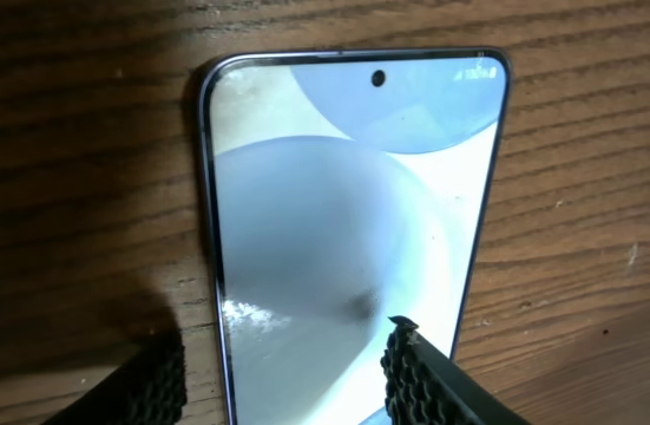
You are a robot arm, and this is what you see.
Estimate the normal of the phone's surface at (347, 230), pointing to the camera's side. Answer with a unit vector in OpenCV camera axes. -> x=0.42, y=0.37, z=-0.83
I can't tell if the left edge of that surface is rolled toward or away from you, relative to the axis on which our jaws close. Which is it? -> Toward me
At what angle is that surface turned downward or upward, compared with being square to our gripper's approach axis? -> Upward by 4°
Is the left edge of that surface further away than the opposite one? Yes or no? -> No
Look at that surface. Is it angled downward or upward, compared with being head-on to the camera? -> Downward
